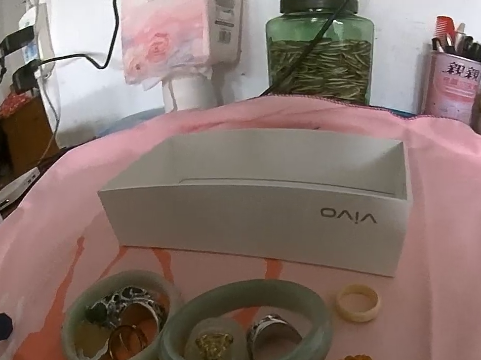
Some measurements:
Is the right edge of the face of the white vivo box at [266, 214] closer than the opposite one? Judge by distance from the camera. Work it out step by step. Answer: Normal (right, down, forward): [-0.38, 0.44, -0.82]
Result: Yes.
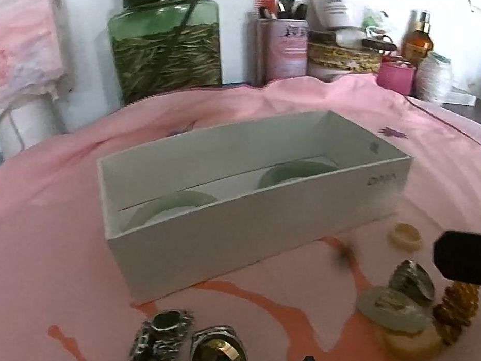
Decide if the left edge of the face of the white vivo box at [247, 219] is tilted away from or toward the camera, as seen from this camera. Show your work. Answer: Normal (right, down, forward): [0.40, 0.44, -0.80]
Result: Toward the camera.
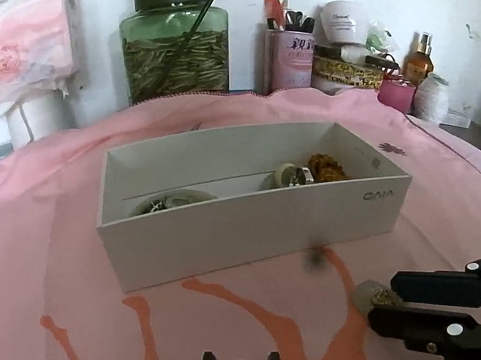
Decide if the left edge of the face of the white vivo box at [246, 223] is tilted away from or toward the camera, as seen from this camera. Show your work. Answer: Normal (right, down, forward): [0.33, 0.46, -0.82]
Result: Toward the camera.
